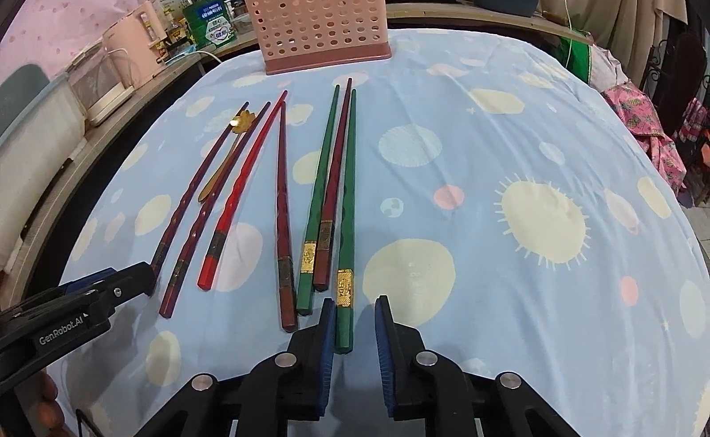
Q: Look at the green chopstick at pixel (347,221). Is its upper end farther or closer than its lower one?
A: Farther.
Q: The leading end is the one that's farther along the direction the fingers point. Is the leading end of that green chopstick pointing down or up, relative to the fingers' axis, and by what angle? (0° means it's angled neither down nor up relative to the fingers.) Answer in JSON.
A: {"direction": "up", "degrees": 41}
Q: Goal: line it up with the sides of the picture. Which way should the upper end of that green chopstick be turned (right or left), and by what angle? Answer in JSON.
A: {"turn": "left", "degrees": 2}
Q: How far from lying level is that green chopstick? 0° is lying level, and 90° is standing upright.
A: 0 degrees.
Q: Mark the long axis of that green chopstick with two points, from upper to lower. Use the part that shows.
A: (353,89) and (343,353)
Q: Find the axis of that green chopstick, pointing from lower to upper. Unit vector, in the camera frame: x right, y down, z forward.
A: [0.02, -0.78, 0.63]
